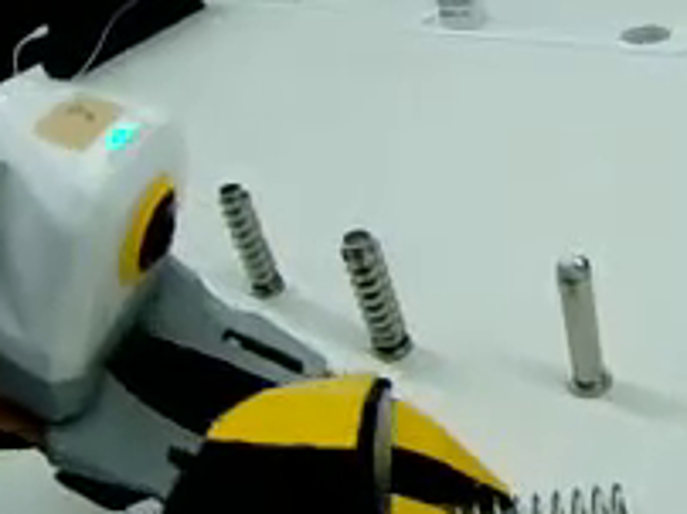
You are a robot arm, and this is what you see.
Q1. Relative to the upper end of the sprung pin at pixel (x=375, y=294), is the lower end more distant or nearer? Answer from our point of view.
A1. more distant

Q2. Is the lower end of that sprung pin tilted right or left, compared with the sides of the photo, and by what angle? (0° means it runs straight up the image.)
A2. right by 19°

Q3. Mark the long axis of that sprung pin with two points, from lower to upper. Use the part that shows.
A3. (x=398, y=359) and (x=353, y=229)

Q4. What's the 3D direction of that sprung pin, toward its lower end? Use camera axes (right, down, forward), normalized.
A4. (0.26, 0.78, 0.56)

